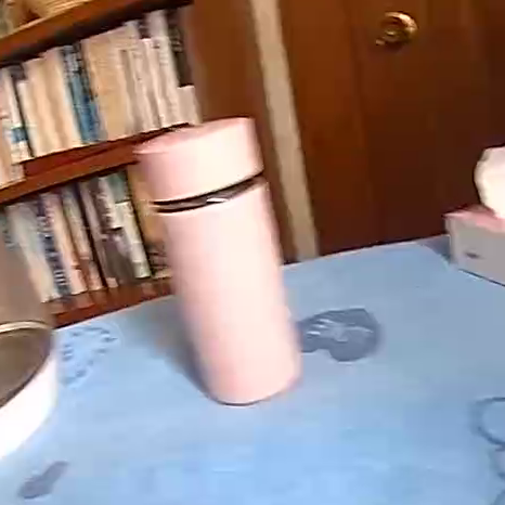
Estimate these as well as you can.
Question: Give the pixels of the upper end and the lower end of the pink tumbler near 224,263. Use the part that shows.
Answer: 197,124 and 257,402

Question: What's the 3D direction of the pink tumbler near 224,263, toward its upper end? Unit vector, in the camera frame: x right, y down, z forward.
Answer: [-0.20, -0.93, -0.30]

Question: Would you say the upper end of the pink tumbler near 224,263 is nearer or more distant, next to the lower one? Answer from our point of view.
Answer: nearer

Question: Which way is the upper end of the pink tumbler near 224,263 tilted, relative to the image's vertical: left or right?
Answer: left

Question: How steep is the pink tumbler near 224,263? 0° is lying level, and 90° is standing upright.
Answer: 89°

